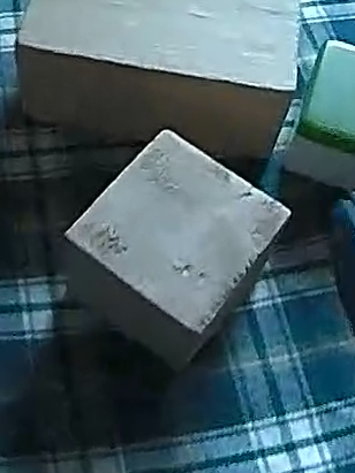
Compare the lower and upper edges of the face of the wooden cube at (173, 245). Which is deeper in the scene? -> upper
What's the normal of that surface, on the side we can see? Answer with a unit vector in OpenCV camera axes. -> [0.07, -0.41, -0.91]
